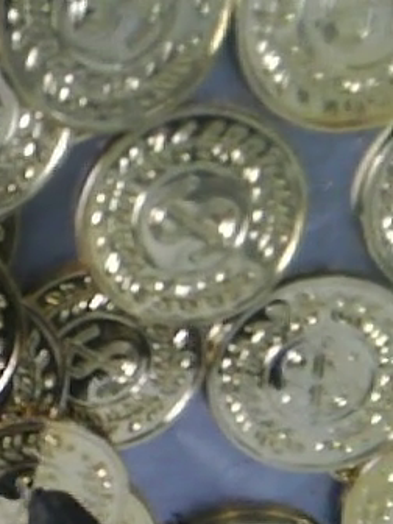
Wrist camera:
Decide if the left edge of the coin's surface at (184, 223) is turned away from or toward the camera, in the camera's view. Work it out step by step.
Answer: Normal (right, down, forward): [0.29, 0.24, -0.93]
Result: toward
